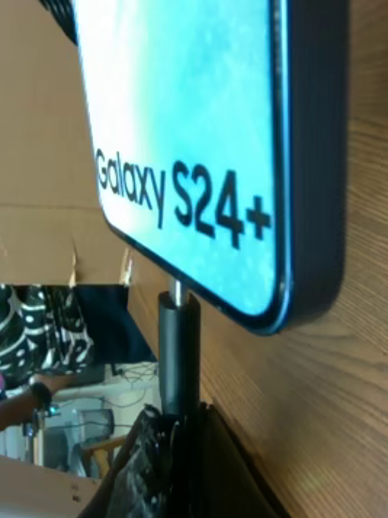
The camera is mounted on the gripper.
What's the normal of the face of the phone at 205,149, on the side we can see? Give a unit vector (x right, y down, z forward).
[-0.90, 0.16, -0.41]
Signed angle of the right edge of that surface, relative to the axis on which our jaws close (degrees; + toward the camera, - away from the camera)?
64
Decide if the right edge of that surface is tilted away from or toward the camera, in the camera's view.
toward
